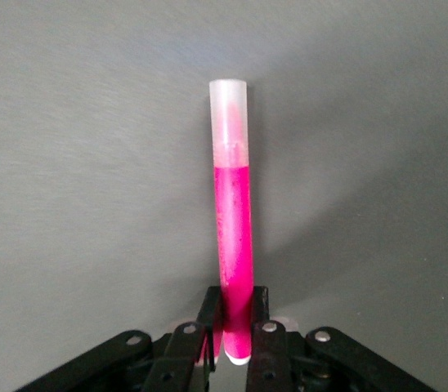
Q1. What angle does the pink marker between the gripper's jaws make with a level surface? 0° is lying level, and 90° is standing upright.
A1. 3°.

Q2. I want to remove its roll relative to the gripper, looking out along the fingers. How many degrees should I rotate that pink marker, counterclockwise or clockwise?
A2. 0°.

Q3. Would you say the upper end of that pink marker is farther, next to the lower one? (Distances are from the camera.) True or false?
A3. False.

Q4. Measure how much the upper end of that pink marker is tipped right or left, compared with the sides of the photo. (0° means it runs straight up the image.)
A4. 2° left.

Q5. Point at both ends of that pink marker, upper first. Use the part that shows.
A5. (228, 80) and (238, 364)

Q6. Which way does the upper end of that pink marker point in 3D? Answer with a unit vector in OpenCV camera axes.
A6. x=-0.04, y=-0.98, z=-0.18

